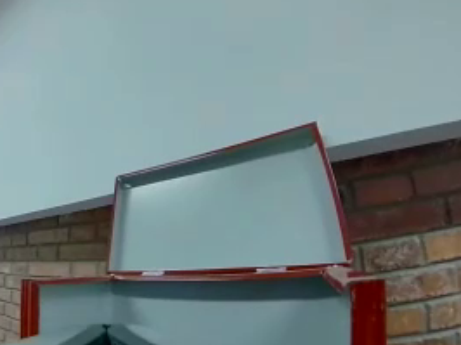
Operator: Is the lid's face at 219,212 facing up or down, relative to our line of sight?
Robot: Up.
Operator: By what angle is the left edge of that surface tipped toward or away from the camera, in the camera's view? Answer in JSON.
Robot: {"direction": "away", "degrees": 21}
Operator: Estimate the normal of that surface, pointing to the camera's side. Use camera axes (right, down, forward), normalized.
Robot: x=-0.32, y=-0.39, z=-0.86
